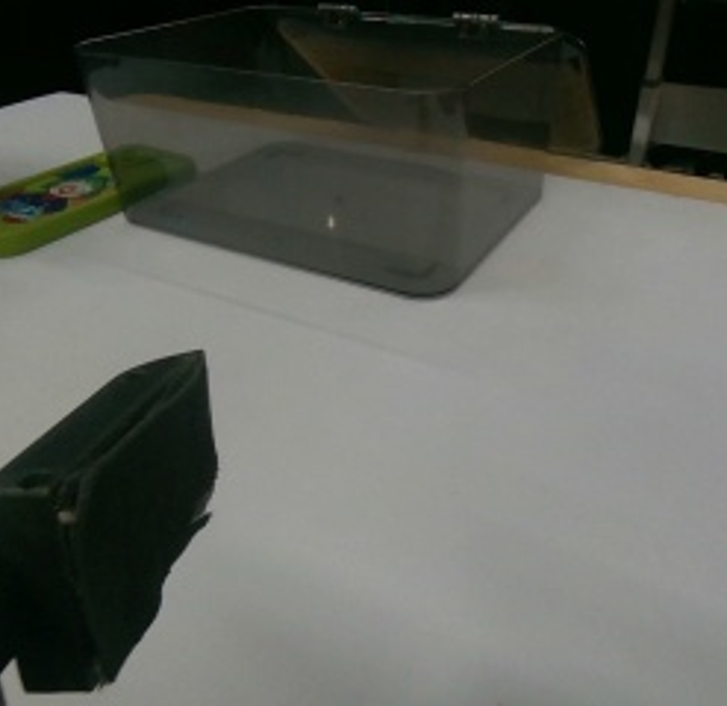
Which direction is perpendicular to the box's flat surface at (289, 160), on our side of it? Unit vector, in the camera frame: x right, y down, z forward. [-0.52, 0.54, -0.67]
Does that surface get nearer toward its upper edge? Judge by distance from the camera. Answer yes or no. yes
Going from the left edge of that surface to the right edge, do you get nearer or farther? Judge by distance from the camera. nearer
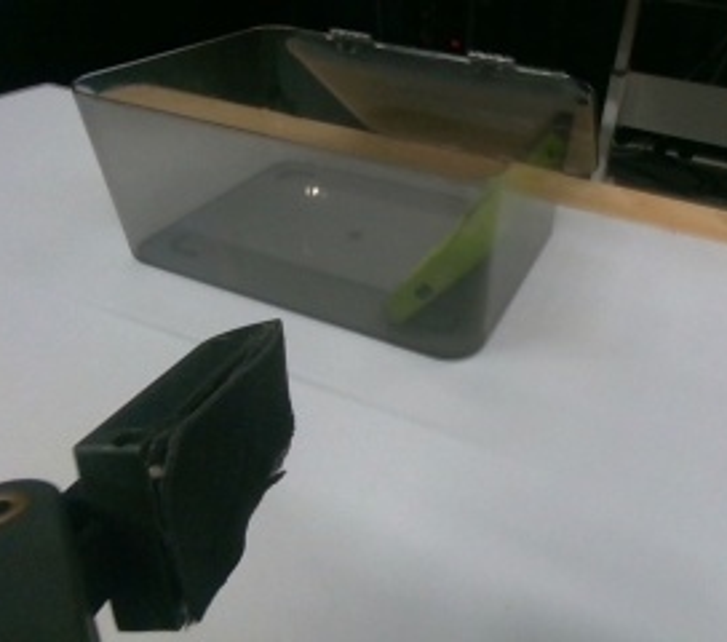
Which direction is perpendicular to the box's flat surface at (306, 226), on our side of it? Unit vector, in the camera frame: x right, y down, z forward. [-0.49, 0.58, -0.65]
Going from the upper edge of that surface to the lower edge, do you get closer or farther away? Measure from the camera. farther away
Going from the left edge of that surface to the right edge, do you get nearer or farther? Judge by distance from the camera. nearer
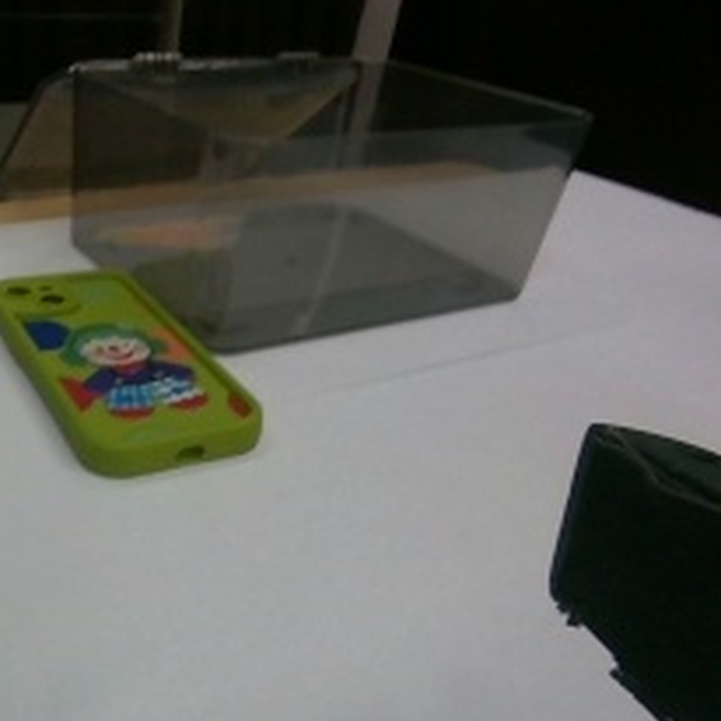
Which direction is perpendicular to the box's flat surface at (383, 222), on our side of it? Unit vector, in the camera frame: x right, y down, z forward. [0.64, 0.49, -0.59]
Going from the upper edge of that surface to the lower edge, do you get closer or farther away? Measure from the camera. farther away
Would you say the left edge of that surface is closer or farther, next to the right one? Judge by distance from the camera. closer
